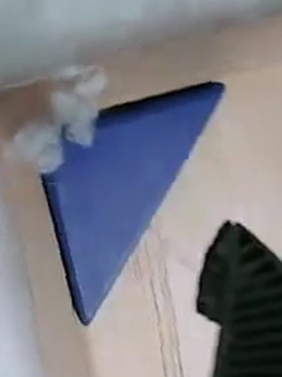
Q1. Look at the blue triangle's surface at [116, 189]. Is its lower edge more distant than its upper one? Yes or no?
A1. yes

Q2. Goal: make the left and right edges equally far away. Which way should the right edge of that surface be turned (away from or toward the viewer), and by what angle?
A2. turn it toward the viewer by 20°

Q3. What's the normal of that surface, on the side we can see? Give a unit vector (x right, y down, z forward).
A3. x=0.36, y=0.22, z=-0.91

